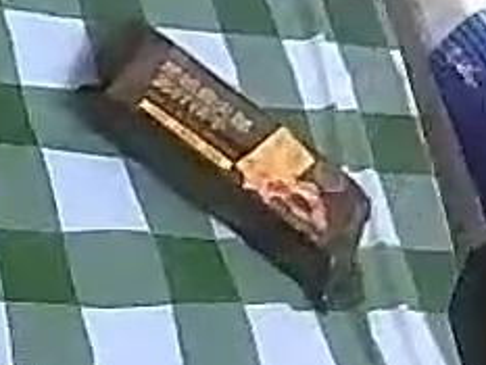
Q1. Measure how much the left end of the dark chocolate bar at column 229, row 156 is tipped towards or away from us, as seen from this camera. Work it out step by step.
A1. Ends: left column 98, row 53; right column 357, row 262
Axis, right to left (right, down, forward): [-0.79, -0.60, -0.10]
Result: 5° towards us.

